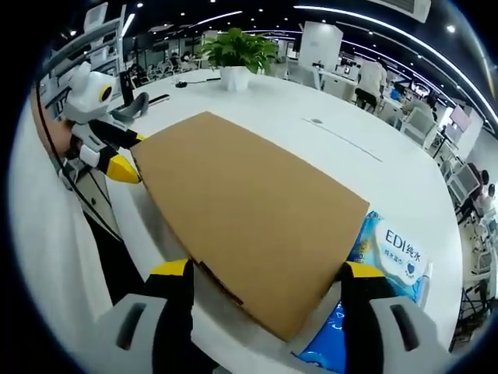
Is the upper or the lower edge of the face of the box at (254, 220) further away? upper
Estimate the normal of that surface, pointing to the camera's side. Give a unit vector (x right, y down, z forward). x=0.01, y=-0.67, z=-0.75
